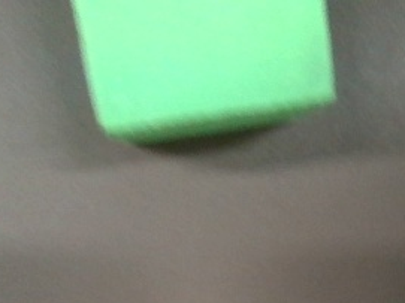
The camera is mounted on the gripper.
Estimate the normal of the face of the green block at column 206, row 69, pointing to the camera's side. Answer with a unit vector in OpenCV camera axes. (0.03, -0.08, -1.00)
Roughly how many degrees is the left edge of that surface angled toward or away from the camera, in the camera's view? Toward the camera by 2°.
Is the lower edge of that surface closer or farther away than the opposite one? Closer.
